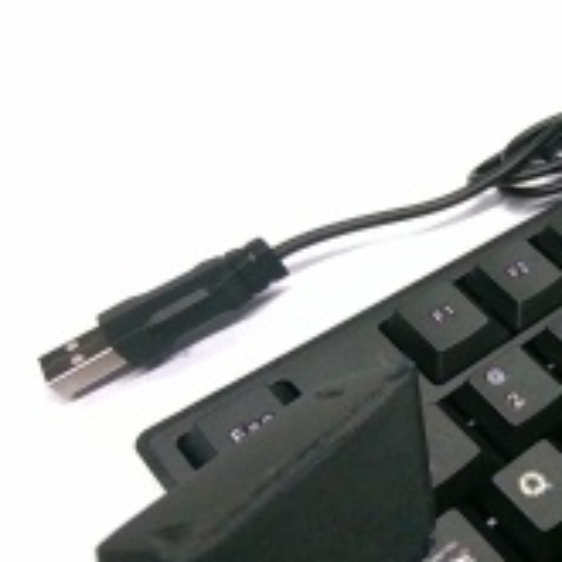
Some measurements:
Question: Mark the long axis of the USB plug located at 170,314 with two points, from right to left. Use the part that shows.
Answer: 273,254 and 50,384

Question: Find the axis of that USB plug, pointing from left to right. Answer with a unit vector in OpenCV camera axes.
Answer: (0.81, -0.58, 0.11)

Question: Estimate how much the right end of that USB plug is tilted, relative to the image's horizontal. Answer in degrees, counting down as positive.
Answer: -30

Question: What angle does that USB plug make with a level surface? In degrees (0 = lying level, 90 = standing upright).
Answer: 7°.

